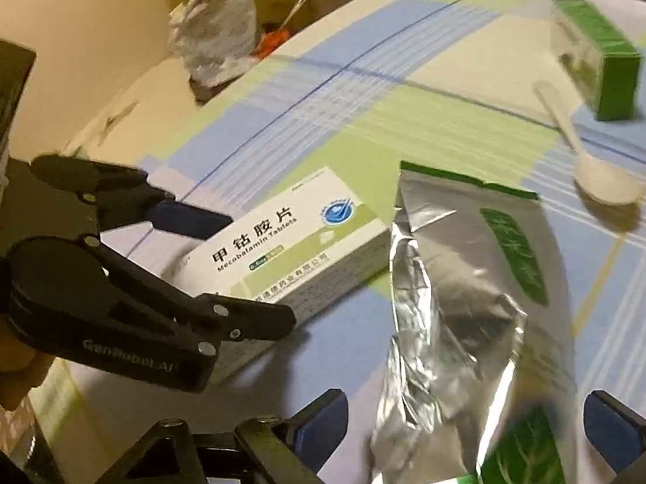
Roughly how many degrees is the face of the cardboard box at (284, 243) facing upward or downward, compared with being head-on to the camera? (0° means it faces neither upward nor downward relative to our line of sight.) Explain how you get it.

Normal (right, down, forward): x=-0.30, y=-0.63, z=-0.71
Result: Upward by 43°

